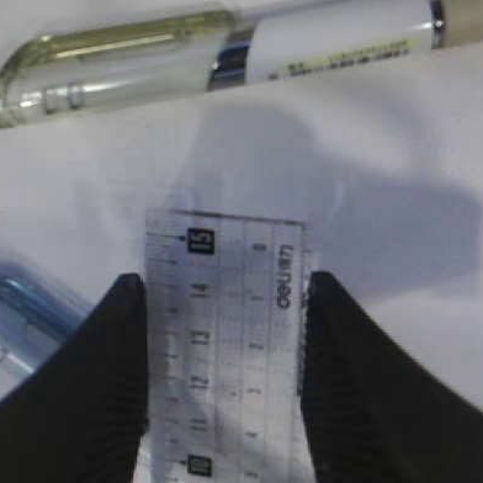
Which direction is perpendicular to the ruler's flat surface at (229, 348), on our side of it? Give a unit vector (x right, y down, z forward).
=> x=-0.13, y=0.48, z=-0.87
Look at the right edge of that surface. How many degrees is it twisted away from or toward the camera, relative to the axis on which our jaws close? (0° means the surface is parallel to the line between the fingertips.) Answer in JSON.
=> {"direction": "toward", "degrees": 10}
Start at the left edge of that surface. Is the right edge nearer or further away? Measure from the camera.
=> nearer
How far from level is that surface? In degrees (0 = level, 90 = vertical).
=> 10°
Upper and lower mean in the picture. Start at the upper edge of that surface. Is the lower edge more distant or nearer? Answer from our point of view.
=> more distant
